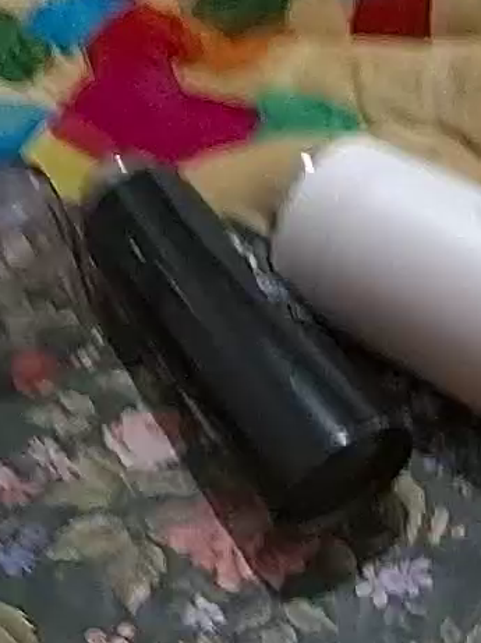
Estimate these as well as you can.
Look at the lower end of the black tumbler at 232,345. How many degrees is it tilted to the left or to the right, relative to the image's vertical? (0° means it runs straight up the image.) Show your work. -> Ends: lower 360,505; upper 105,183
Result: right by 38 deg
